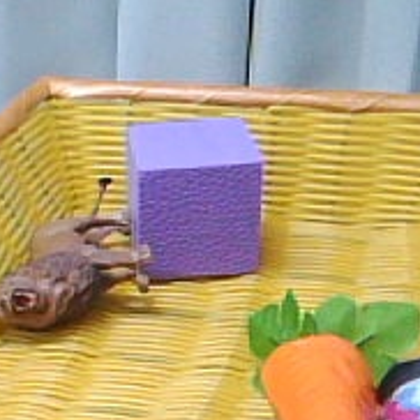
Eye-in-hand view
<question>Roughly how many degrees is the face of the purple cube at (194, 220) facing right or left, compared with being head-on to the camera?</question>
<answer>12 degrees right.</answer>
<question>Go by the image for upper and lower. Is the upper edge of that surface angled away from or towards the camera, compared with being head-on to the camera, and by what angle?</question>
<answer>28 degrees towards the camera.</answer>
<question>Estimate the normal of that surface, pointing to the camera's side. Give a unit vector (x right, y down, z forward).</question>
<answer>[0.19, 0.46, -0.87]</answer>
